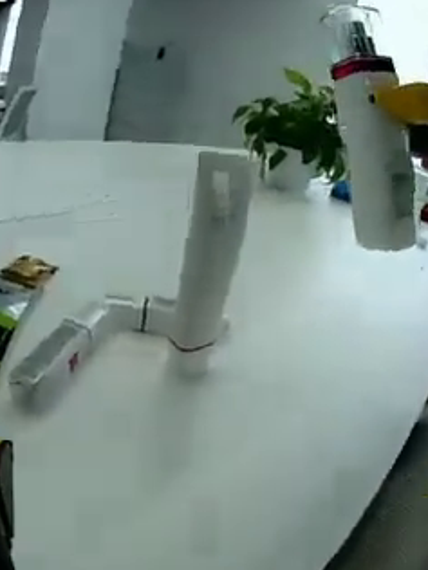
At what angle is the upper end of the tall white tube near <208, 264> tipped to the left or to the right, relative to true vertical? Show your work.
Ends: upper <232, 154>; lower <185, 374>
Axis, lower to upper (right, down, forward): x=0.20, y=-0.87, z=-0.45
Up: x=0.21, y=-0.86, z=-0.47
Result: 1° left
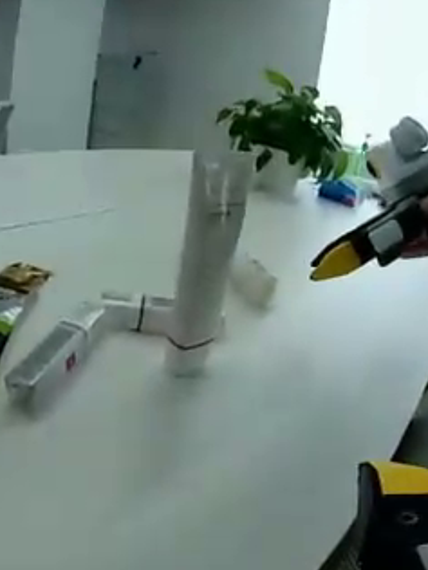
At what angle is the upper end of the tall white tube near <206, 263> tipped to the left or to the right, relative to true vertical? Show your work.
Ends: upper <227, 150>; lower <183, 376>
Axis, lower to upper (right, down, forward): x=0.19, y=-0.89, z=-0.42
Up: x=0.21, y=-0.87, z=-0.45
Result: 1° left
